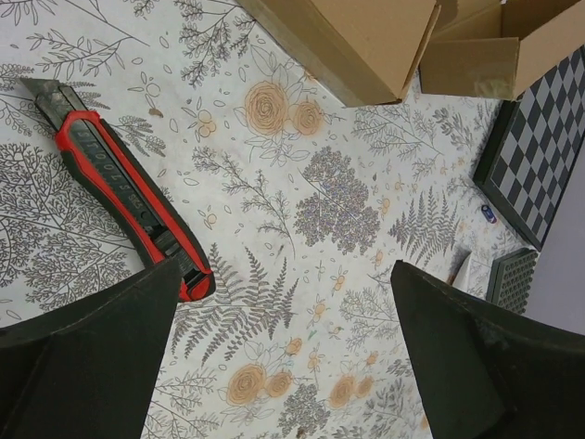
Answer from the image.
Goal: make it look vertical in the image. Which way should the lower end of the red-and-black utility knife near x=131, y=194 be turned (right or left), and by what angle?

Turn it left by 39°

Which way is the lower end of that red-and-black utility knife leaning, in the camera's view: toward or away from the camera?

Away

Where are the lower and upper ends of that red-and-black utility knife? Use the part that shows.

x=211, y=293 and x=32, y=73

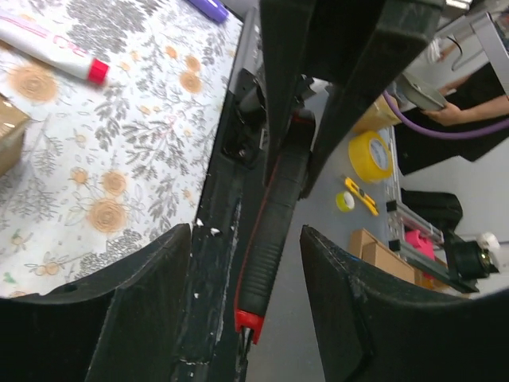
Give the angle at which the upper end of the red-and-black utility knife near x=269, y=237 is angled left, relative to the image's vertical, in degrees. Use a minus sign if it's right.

-15

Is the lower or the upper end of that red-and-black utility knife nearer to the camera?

Lower

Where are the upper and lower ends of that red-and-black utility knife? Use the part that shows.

x=304, y=109 and x=230, y=378

